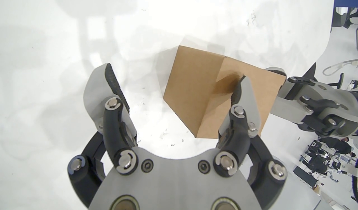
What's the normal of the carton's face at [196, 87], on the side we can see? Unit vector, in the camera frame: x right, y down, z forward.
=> [-0.84, -0.01, -0.55]
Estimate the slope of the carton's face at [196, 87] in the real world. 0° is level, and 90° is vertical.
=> 90°
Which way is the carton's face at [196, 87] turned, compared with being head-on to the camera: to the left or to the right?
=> left
